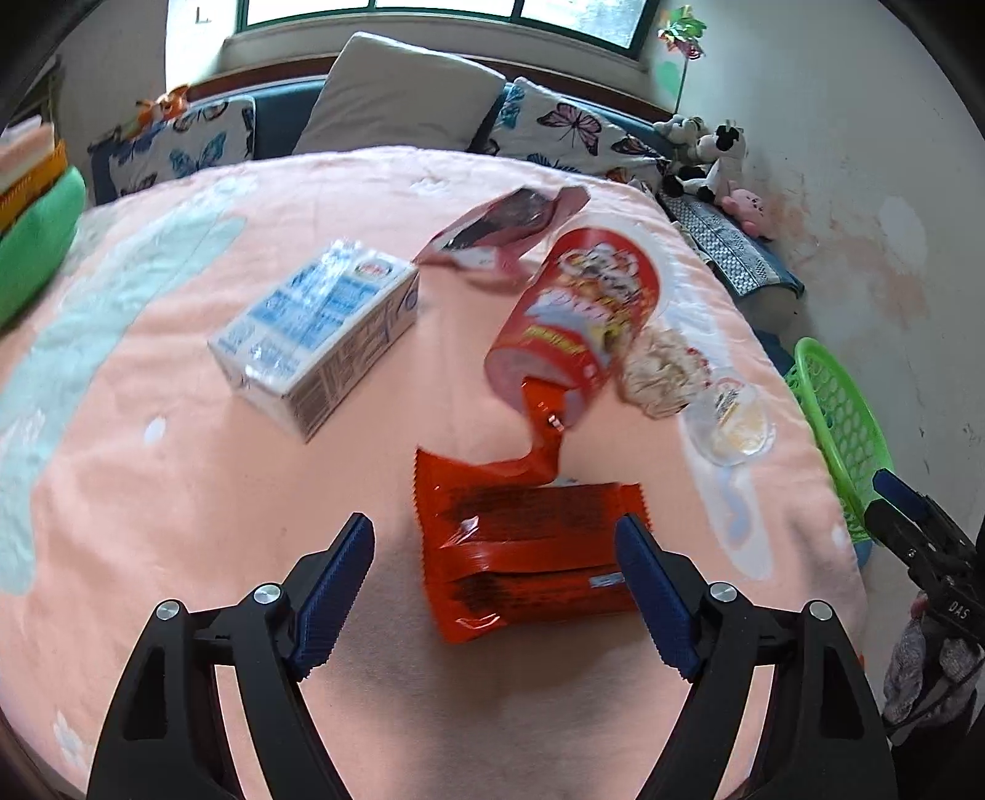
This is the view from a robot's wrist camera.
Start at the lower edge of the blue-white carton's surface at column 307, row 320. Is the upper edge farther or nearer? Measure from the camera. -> Farther.
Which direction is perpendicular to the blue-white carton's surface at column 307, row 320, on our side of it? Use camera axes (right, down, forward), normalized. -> (0.19, -0.57, -0.80)
